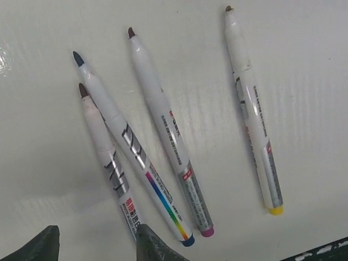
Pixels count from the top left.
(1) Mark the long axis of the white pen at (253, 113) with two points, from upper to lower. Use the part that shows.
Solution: (227, 6) and (276, 214)
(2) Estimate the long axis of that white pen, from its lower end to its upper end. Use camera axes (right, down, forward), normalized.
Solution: (-0.34, -0.88, -0.34)
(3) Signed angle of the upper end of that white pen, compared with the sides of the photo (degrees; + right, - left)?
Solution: -13
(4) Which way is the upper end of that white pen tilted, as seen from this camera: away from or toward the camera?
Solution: toward
